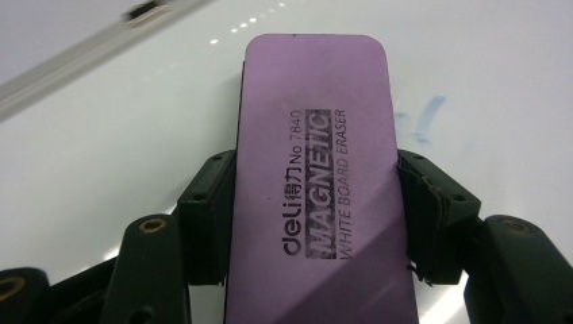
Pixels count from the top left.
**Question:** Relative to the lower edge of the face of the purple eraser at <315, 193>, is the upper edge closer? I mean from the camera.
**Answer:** No.

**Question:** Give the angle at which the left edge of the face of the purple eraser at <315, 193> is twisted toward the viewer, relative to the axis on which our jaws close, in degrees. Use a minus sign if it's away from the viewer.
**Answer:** 1

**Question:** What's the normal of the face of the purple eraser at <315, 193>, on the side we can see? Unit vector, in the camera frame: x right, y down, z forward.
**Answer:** [0.02, -0.31, -0.95]

